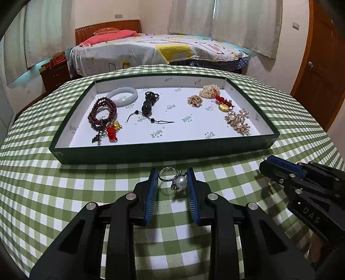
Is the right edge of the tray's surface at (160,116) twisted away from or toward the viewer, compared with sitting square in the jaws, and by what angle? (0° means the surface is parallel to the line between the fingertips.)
away by 2°
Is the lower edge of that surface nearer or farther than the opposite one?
nearer
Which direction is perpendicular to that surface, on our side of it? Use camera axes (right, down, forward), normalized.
(0.06, -0.67, -0.74)
